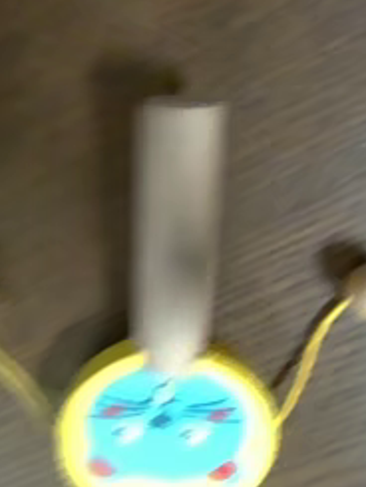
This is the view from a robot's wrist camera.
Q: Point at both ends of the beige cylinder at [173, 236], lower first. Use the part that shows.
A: [169, 373] and [176, 98]
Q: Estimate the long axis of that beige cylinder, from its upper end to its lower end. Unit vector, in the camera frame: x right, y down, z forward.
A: (-0.03, 0.98, 0.22)
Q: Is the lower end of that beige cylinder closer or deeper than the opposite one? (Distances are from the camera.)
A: Deeper.
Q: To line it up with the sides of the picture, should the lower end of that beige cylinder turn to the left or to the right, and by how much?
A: Turn it 1° right.
